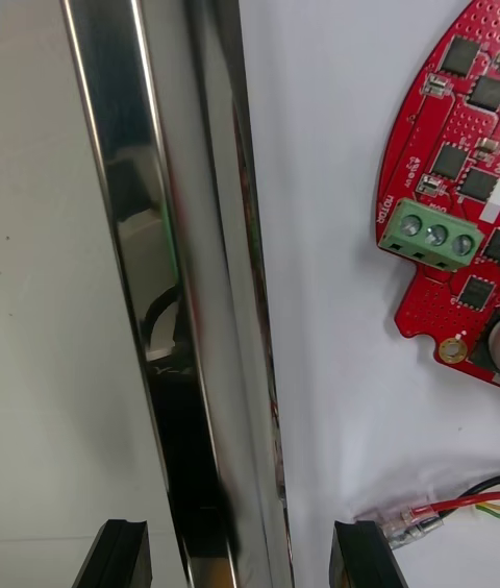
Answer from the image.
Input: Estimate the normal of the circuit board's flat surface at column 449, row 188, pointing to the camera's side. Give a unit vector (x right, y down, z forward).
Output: (-0.18, 0.14, -0.97)
